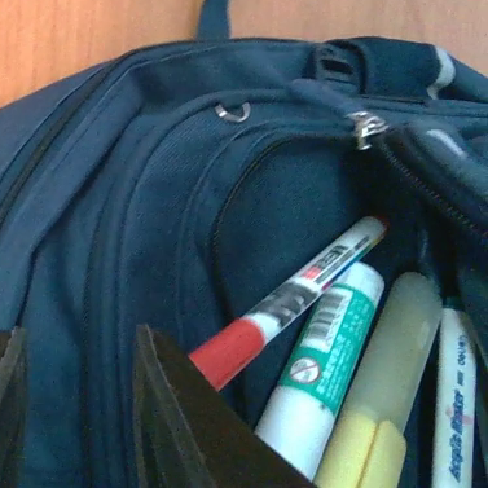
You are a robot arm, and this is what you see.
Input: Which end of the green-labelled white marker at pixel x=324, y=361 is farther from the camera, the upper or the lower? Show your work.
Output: Ends: lower x=282, y=463; upper x=363, y=263
Axis, upper to lower (right, down, forward): x=-0.41, y=0.73, z=-0.54
Result: upper
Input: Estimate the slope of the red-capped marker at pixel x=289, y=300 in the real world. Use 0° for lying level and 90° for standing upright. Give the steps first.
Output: Ends: left x=204, y=376; right x=378, y=219
Axis, right to left (right, down, forward): x=-0.54, y=0.39, z=-0.75
Up: x=0.69, y=0.10, z=-0.72
Result: 12 deg
